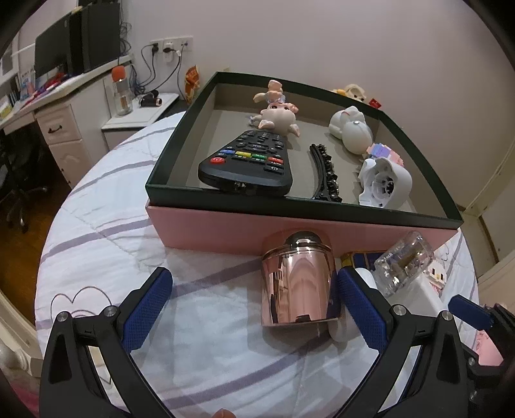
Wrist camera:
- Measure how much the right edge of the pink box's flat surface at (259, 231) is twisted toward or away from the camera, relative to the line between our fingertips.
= 0°
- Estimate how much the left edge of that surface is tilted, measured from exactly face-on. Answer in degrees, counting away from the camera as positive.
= -2
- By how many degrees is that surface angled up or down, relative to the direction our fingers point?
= 35° down
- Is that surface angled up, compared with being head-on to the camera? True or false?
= False
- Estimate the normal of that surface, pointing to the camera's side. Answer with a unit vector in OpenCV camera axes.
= (0.01, 0.76, -0.65)
